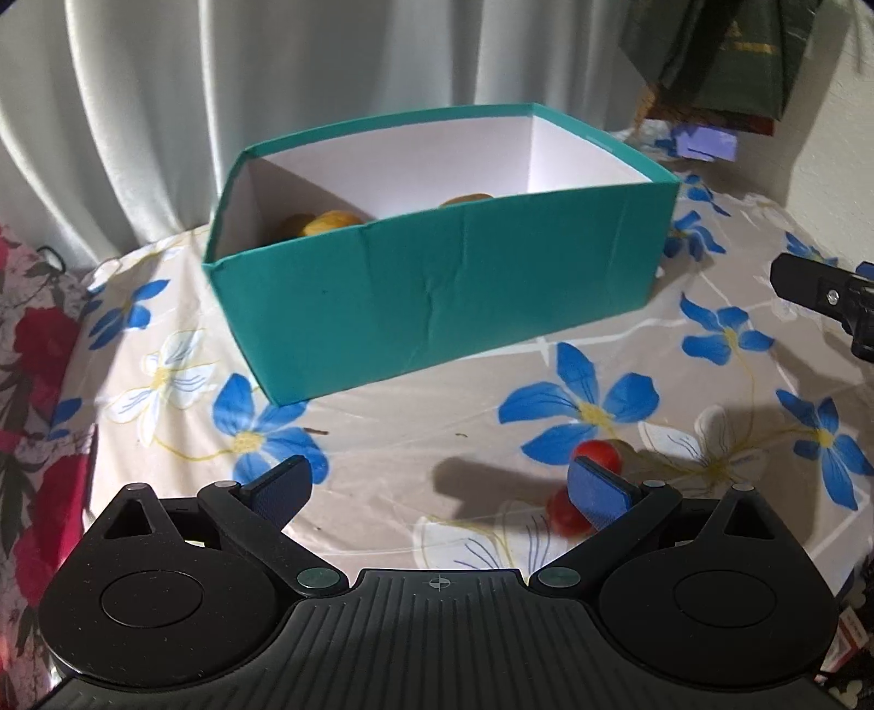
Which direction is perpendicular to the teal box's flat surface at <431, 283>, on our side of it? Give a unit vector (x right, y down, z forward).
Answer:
x=0.32, y=0.69, z=-0.65
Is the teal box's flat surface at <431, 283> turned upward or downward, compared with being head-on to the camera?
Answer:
down
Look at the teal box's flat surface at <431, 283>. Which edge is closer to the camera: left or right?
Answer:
left
